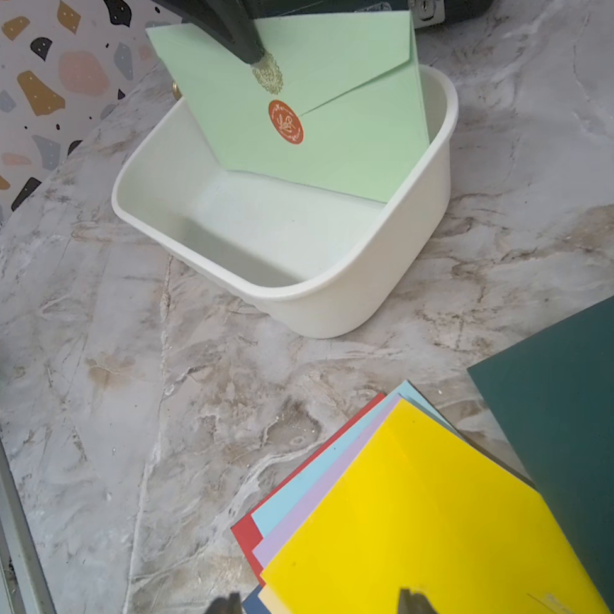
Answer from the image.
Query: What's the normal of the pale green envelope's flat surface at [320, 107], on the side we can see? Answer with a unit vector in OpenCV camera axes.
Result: (-0.60, 0.68, -0.41)
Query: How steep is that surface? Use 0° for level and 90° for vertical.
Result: 81°
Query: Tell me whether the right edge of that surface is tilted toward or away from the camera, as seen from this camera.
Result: toward
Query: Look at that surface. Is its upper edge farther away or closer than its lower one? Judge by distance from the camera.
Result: closer
